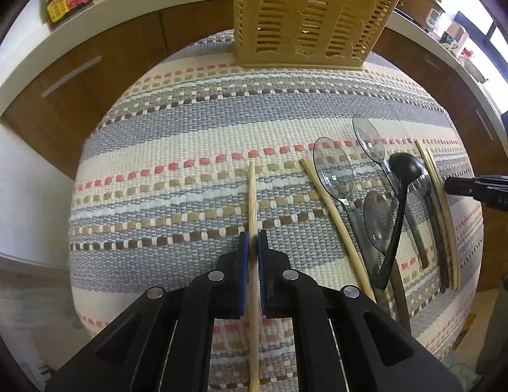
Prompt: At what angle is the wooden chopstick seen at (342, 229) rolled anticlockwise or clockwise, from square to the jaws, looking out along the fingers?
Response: 29° anticlockwise

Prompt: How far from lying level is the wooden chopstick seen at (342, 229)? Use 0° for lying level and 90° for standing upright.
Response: 1°

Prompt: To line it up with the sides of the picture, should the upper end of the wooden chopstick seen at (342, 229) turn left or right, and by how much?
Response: Turn it 26° right

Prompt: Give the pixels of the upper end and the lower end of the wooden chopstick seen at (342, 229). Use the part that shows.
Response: (303, 157) and (373, 303)

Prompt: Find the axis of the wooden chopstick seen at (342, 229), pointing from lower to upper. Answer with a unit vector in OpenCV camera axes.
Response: x=-0.41, y=-0.87, z=0.26

